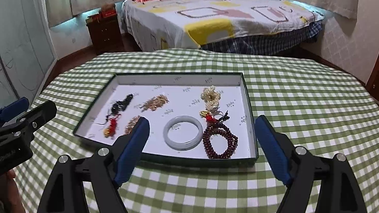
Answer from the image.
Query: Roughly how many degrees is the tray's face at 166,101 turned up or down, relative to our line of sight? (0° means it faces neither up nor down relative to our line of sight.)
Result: 48 deg up
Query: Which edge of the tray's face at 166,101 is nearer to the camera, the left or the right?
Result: the right edge
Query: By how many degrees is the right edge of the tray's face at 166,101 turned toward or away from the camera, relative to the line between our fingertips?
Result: 3 deg toward the camera
